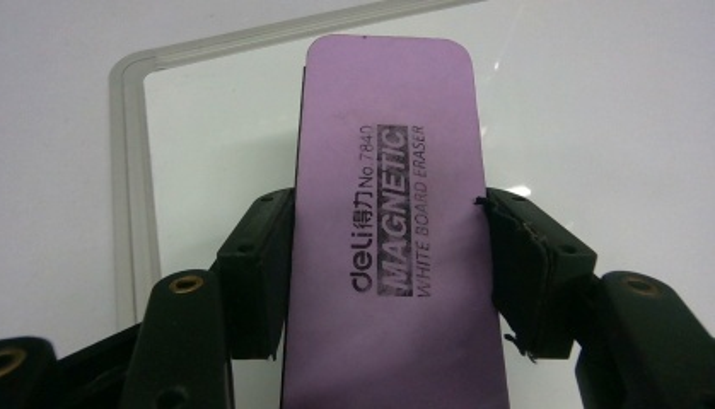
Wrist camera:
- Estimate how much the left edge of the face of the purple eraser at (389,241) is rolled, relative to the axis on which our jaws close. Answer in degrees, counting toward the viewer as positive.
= 1
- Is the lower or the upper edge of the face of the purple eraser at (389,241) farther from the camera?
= Upper.
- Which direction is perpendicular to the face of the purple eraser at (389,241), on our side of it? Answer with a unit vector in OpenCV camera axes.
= x=0.04, y=-0.35, z=-0.94
